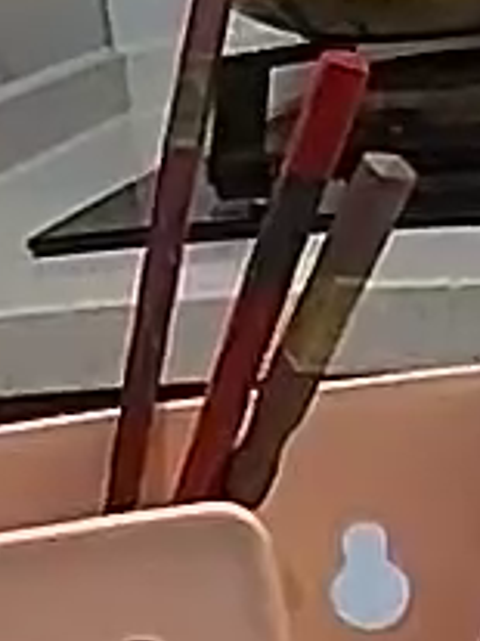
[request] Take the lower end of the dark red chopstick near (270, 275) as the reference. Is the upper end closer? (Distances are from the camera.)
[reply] Yes
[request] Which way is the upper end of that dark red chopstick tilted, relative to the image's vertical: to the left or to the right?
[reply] Right
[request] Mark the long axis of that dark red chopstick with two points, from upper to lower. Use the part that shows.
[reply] (353, 49) and (192, 503)
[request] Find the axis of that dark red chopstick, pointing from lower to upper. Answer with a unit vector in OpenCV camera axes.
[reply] (0.29, -0.90, -0.34)
